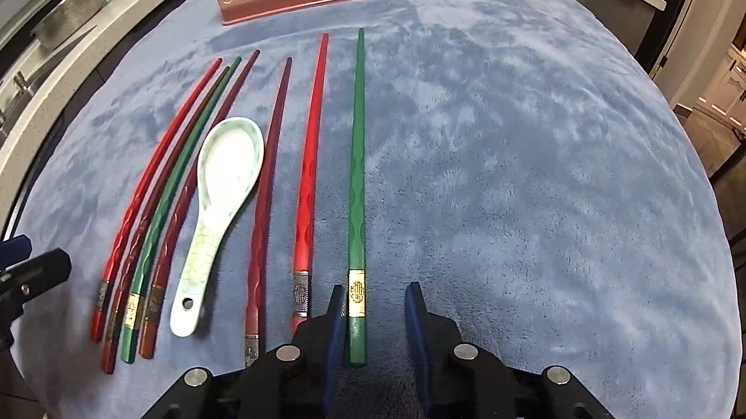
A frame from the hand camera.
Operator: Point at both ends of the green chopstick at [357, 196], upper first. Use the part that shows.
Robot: [361, 28] and [357, 366]
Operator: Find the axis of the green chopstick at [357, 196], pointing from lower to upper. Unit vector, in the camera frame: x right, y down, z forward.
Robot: x=-0.01, y=-0.87, z=0.49
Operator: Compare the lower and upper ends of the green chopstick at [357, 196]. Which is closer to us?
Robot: lower
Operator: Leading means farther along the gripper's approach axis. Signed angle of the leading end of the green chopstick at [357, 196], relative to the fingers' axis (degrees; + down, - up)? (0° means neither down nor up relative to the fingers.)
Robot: -47
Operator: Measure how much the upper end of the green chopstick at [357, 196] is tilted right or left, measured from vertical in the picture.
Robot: right by 1°
